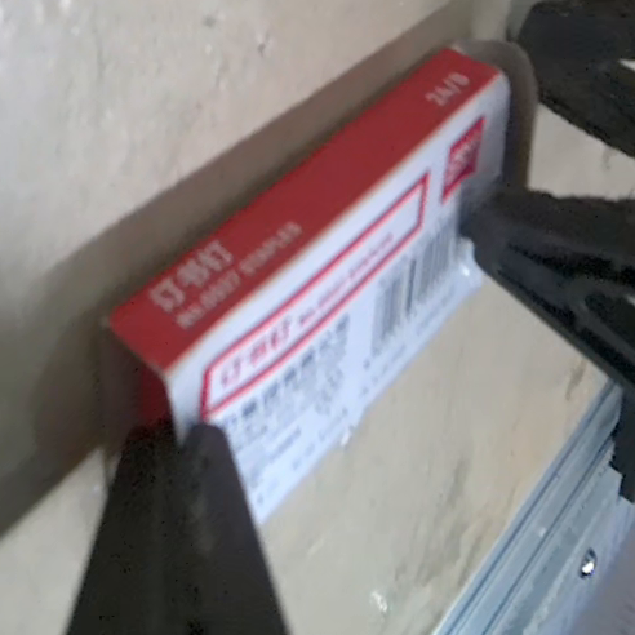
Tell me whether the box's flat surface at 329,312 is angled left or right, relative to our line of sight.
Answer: right
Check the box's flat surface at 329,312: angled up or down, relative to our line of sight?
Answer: down
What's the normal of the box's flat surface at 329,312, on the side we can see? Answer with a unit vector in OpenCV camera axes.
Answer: [0.78, 0.47, -0.43]
